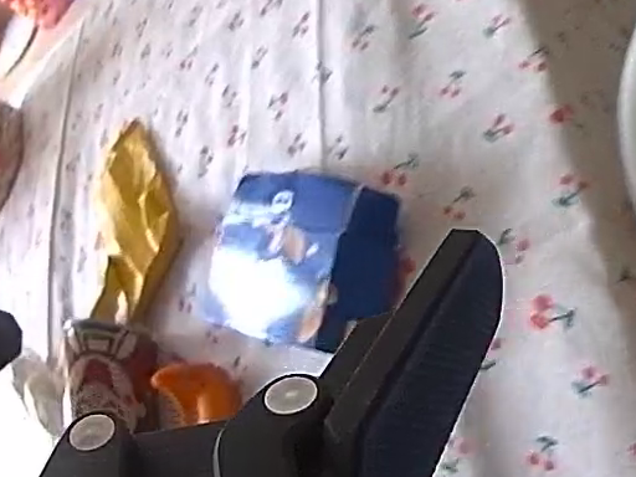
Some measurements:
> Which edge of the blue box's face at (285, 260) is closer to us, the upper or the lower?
the lower edge
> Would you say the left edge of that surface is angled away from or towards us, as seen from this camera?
away from us
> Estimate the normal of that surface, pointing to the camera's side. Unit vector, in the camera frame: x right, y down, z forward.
x=-0.75, y=-0.30, z=-0.59
